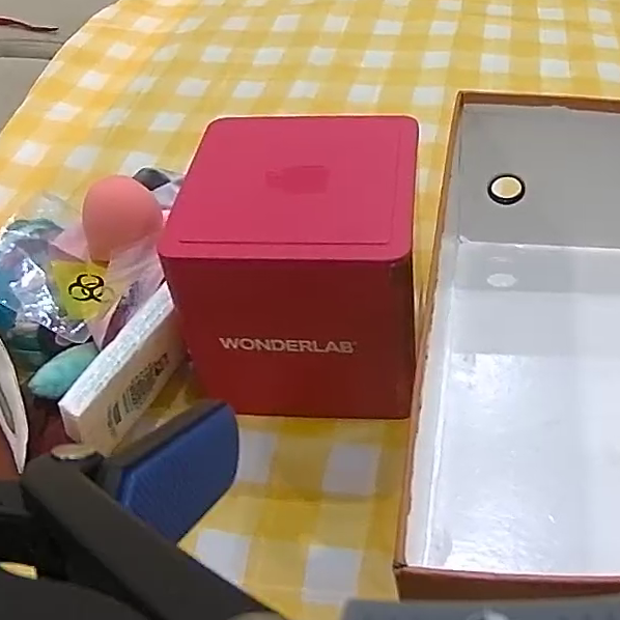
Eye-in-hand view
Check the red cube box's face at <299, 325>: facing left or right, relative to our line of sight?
left

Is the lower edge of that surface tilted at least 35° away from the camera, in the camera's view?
yes

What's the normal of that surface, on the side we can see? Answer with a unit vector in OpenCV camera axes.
x=-0.14, y=0.71, z=-0.69

